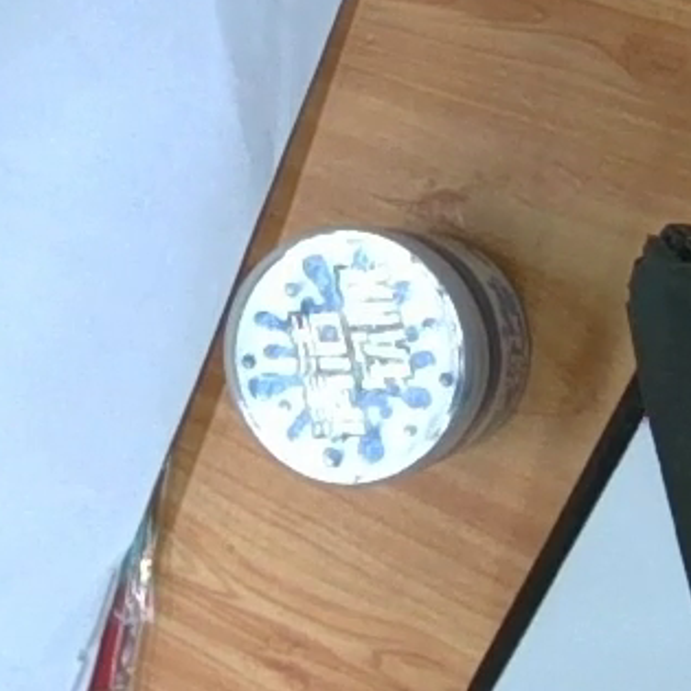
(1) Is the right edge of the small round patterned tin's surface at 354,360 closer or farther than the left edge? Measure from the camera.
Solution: Closer
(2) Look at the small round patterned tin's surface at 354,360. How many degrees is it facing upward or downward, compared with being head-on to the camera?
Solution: 3 degrees down
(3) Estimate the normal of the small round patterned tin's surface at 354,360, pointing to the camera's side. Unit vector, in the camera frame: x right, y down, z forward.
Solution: x=-0.31, y=0.05, z=-0.95
